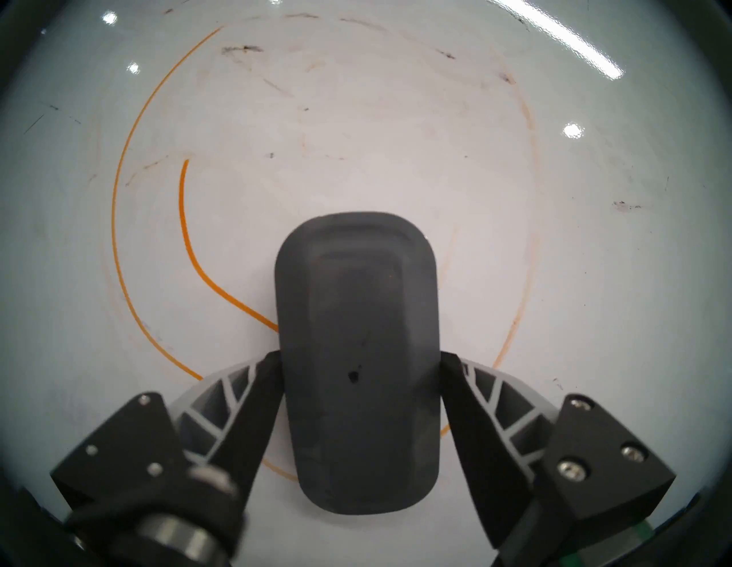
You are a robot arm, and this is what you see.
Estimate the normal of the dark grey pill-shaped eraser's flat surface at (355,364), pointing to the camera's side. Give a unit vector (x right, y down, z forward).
x=0.03, y=0.07, z=-1.00
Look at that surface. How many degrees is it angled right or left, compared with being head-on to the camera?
0 degrees
